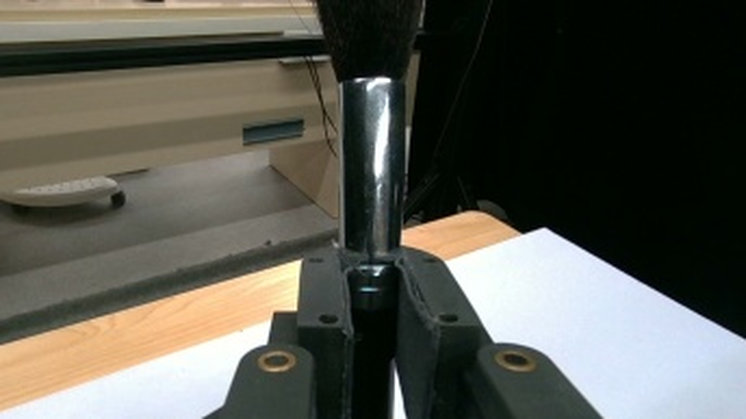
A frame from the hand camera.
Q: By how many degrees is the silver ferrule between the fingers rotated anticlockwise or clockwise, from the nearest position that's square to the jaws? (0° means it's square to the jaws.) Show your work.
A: Ends: upper (370, 78); lower (374, 263)
Axis, lower to upper (right, down, forward): [-0.02, -0.99, -0.10]
Fingers: [-0.10, -0.20, 0.97]
Result: Anticlockwise by 2°
